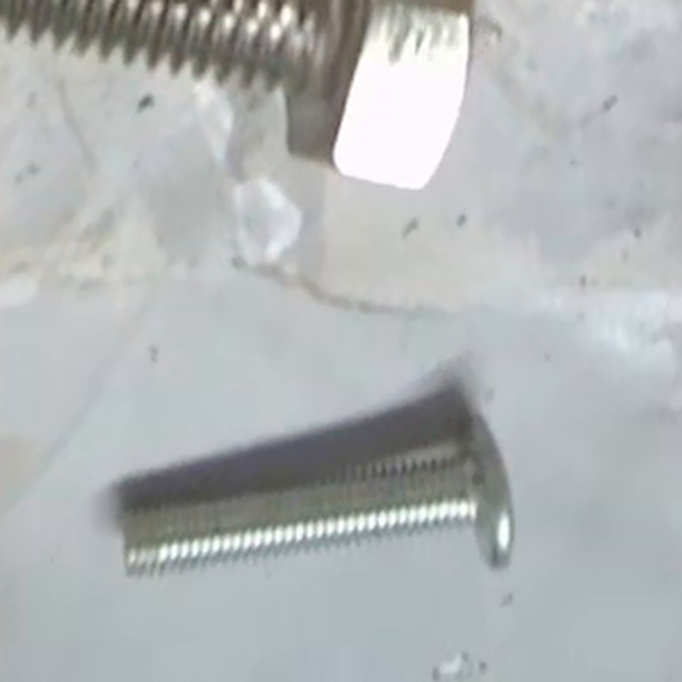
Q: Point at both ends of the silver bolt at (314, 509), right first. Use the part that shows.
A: (505, 472) and (121, 546)
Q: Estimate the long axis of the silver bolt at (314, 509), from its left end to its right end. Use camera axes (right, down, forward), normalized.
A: [0.98, -0.16, 0.15]
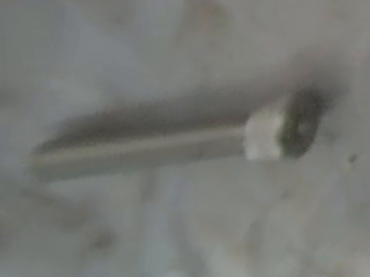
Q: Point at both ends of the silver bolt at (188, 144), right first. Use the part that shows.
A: (318, 126) and (28, 166)
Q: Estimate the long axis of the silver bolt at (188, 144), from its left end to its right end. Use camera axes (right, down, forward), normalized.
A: [0.72, 0.01, -0.70]
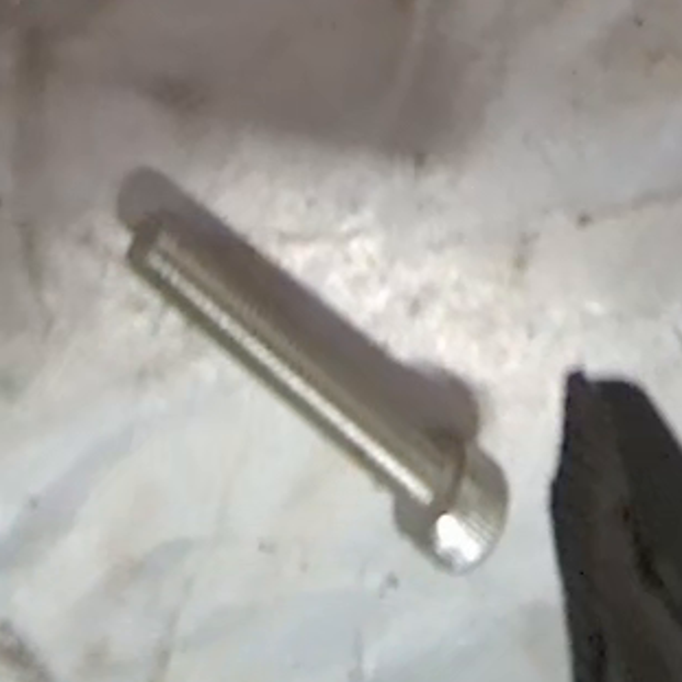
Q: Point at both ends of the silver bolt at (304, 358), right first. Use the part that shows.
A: (500, 535) and (122, 194)
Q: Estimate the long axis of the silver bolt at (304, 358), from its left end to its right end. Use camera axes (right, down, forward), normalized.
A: [0.68, 0.53, 0.52]
